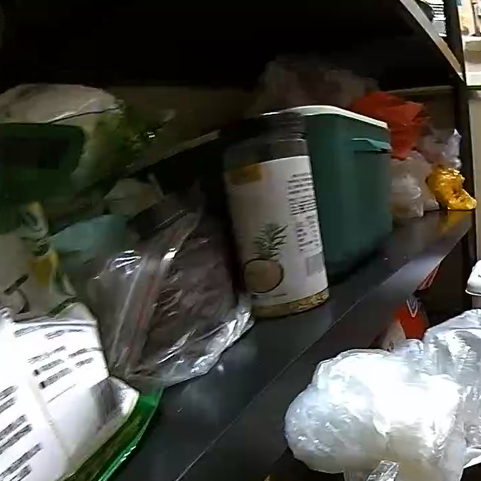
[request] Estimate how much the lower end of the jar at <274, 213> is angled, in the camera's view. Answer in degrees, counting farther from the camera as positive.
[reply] 0
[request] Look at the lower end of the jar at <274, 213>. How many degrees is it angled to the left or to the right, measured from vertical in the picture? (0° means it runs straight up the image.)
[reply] To the right by 8 deg.
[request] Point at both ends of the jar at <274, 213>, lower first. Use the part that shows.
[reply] <290, 313> and <262, 114>
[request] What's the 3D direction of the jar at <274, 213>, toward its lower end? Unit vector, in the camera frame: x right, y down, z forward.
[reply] (0.20, 0.98, 0.06)
